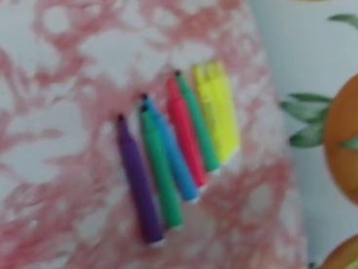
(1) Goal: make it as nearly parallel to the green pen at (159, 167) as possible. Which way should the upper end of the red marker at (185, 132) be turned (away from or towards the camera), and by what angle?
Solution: Turn it 1° towards the camera
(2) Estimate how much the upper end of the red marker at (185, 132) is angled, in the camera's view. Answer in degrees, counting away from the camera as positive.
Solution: -1
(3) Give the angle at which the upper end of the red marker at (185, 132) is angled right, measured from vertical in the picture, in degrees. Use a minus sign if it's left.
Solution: -17
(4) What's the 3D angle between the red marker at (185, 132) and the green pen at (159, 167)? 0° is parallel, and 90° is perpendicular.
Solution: 2°
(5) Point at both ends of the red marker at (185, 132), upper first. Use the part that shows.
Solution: (167, 79) and (201, 186)
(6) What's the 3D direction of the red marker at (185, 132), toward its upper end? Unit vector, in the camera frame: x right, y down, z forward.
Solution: [-0.30, -0.95, -0.02]
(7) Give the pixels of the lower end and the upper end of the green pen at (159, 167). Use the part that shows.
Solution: (175, 227) and (142, 106)
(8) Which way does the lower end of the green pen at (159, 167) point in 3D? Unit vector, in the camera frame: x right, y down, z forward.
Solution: [0.28, 0.96, 0.04]
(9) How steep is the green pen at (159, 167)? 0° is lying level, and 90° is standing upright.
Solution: 1°
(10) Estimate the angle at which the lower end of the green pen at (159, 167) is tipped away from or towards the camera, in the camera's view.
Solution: 6° away
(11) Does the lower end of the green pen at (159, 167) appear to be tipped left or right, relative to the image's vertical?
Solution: Right
